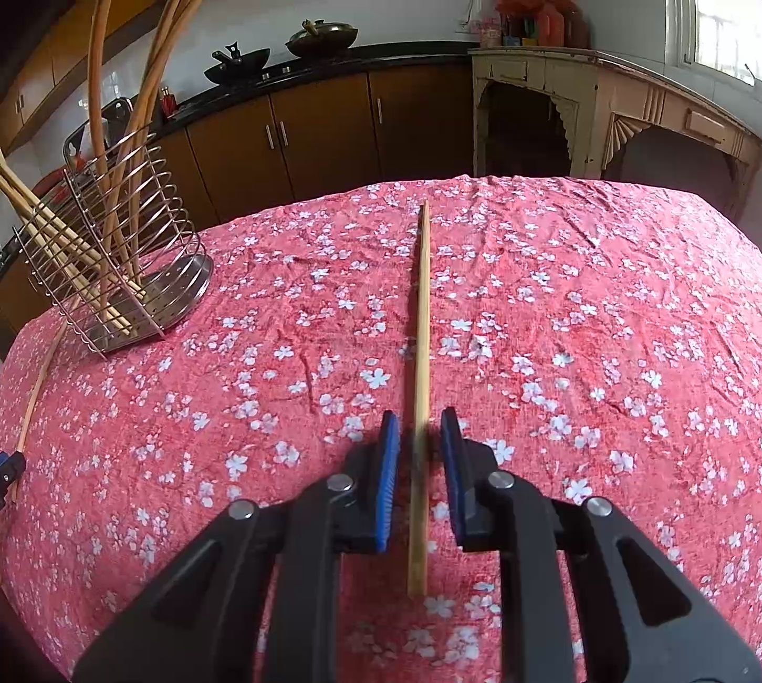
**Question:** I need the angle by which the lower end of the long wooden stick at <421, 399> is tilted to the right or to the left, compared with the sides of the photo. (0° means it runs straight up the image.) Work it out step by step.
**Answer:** Ends: lower <416, 596>; upper <426, 200>
Result: left by 1°

